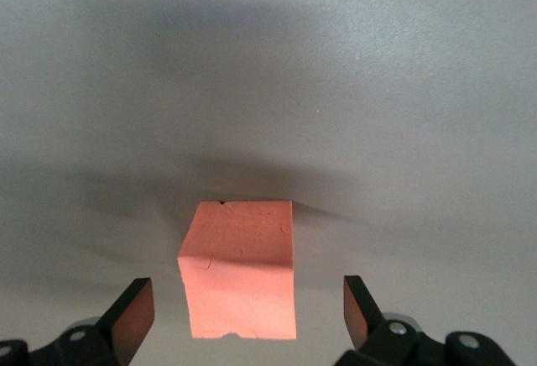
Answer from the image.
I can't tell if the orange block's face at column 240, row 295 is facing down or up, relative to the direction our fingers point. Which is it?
Down
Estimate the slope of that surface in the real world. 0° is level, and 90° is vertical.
3 degrees
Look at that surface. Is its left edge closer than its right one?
Nope
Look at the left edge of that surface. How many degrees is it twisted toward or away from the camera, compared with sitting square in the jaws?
6 degrees away from the camera
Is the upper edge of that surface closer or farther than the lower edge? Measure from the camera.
Closer
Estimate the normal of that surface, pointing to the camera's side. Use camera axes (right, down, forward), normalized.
[-0.10, 0.42, -0.90]
